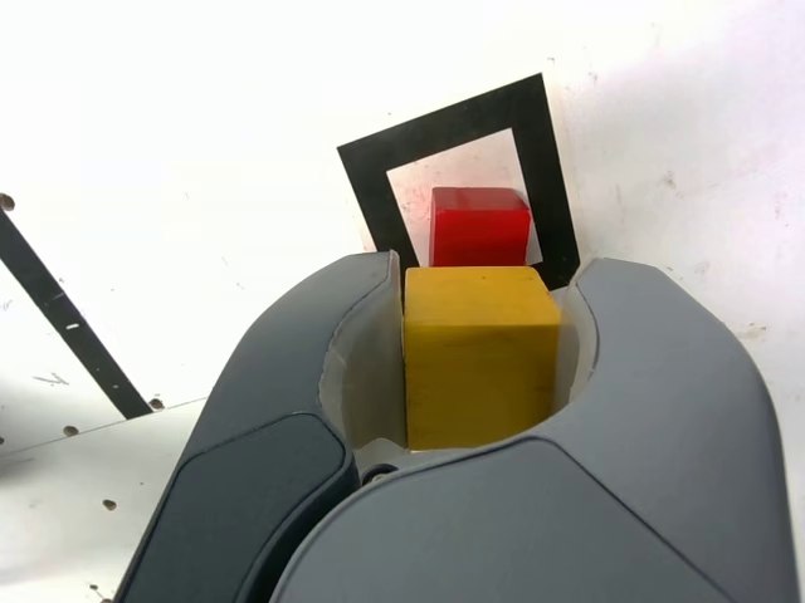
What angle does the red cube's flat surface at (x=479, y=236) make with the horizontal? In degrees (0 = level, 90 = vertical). 2 deg
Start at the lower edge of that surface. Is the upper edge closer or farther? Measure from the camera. closer
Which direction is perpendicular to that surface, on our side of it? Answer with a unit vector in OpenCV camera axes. x=-0.04, y=0.45, z=-0.89
